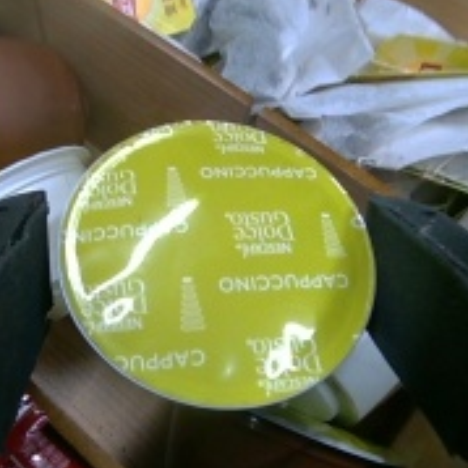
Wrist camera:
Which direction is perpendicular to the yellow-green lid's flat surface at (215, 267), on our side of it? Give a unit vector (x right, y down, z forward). [0.22, -0.47, -0.86]
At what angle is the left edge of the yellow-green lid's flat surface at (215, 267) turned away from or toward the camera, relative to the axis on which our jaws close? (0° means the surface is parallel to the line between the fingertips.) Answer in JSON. {"direction": "toward", "degrees": 6}
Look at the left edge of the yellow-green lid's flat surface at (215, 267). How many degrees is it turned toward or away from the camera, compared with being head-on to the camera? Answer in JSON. {"direction": "toward", "degrees": 13}
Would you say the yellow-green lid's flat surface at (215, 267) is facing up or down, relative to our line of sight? up
